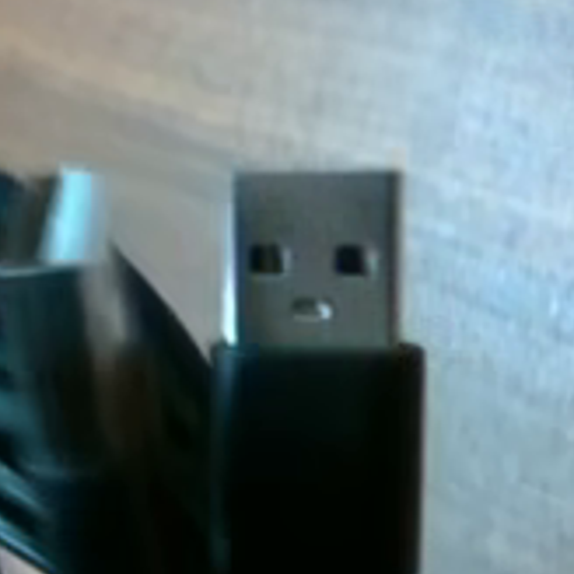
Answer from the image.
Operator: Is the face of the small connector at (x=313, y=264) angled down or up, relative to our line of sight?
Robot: Up.
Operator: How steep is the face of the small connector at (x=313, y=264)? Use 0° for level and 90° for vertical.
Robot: 35 degrees.
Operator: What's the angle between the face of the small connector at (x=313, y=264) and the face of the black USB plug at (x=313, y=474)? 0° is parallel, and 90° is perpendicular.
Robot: 26 degrees.
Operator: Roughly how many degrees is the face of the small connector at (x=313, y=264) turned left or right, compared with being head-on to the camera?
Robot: Left by 3 degrees.
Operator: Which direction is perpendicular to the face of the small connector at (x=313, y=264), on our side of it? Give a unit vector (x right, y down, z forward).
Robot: x=-0.08, y=-0.16, z=-0.98
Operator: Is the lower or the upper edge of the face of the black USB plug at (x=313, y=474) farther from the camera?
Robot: Lower.
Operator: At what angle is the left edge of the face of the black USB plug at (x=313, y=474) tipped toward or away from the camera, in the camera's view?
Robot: Away by 1 degree.
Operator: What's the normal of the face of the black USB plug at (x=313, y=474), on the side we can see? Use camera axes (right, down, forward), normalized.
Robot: x=-0.04, y=0.29, z=-0.96
